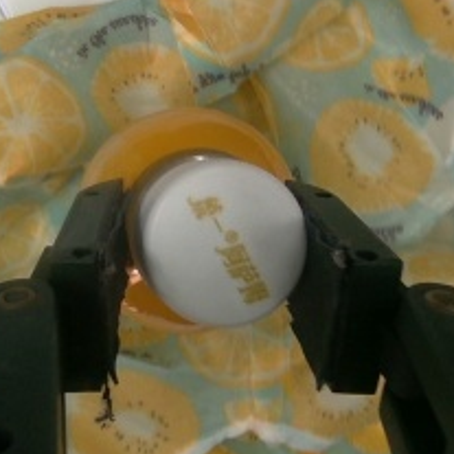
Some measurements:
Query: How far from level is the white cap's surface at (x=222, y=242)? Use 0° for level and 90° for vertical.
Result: 8 degrees
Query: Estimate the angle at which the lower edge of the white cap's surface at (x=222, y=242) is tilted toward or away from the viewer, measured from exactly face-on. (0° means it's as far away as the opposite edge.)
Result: 2 degrees away
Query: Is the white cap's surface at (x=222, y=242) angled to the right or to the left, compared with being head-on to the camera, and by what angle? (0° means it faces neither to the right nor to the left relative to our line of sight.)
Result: 10 degrees right
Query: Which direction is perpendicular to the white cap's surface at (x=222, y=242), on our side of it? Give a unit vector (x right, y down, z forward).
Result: [0.18, 0.00, -0.98]
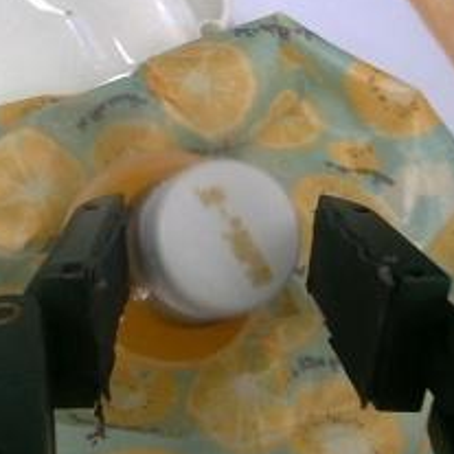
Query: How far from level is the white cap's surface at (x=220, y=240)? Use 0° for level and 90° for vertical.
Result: 2 degrees
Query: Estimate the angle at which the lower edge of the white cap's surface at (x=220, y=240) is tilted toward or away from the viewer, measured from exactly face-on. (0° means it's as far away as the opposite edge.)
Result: 7 degrees toward
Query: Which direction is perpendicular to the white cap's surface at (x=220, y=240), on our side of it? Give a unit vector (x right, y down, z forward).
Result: [0.33, -0.14, -0.93]
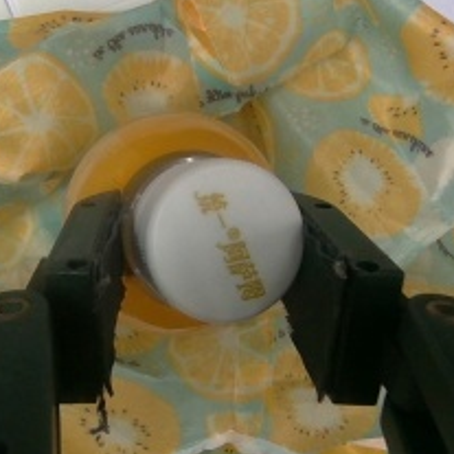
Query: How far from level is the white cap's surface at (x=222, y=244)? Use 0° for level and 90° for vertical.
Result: 4 degrees
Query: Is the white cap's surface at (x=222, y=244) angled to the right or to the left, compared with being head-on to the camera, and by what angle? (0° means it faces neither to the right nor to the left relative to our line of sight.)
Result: 16 degrees right
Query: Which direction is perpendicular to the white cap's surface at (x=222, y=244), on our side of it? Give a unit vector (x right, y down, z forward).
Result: [0.28, 0.03, -0.96]
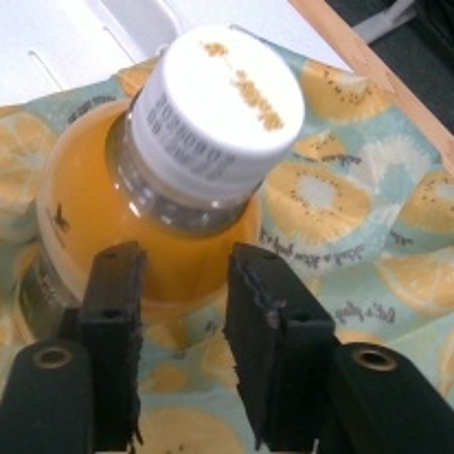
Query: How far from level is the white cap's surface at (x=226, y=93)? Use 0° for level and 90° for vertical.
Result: 4 degrees
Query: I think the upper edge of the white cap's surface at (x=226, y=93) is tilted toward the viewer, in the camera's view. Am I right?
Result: No
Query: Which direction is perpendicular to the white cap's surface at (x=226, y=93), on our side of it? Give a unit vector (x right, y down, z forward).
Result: [0.39, -0.40, -0.83]
